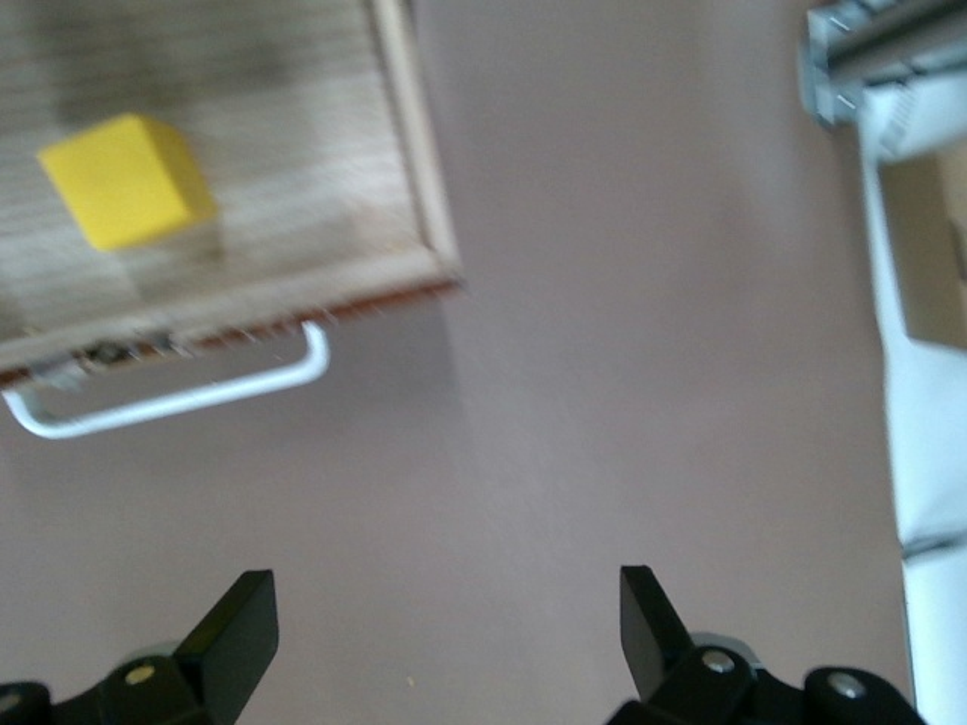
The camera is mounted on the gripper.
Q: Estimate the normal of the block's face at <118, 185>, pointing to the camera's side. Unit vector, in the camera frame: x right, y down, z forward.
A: (0.12, 0.30, -0.95)
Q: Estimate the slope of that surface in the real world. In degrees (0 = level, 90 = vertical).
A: 7°
